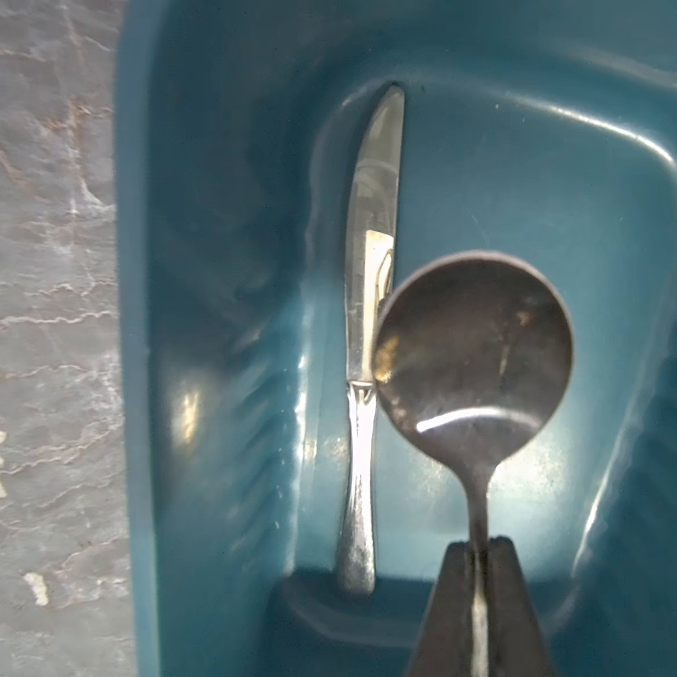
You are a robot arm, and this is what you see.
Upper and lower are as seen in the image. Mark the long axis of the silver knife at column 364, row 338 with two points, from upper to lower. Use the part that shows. column 377, row 81 and column 352, row 595
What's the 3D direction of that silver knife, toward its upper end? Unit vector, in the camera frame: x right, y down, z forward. (0.03, -0.95, -0.31)
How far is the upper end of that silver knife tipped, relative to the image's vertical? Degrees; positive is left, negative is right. -3
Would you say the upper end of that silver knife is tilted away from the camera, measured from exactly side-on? no
